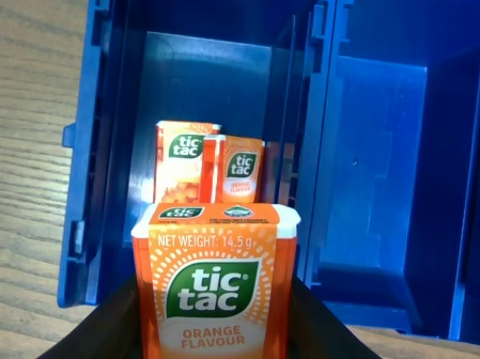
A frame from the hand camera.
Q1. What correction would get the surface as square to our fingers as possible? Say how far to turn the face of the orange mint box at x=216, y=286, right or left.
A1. turn it left by 3°

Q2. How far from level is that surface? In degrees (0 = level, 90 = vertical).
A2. 11°

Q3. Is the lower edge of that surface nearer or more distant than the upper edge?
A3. more distant

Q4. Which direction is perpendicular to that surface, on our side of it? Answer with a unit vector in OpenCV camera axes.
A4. (0.08, 0.23, -0.97)

